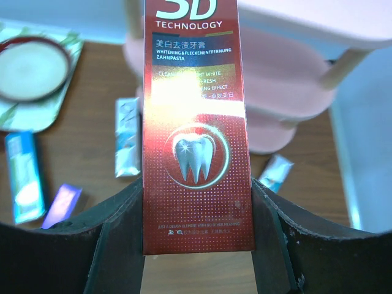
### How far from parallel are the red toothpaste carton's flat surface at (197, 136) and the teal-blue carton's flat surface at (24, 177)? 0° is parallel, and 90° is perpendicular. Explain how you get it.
Normal (right, down, forward): (0.00, -0.22, -0.98)
Other normal: (0.10, -0.38, -0.92)
Result: 12°

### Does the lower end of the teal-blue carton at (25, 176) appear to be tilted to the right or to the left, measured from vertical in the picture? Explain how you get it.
Ends: lower (31, 220); upper (18, 131)
Result: Right

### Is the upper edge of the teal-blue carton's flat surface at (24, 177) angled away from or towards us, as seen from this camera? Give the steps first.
Normal (right, down, forward): (0.10, -0.38, -0.92)
Result: Away

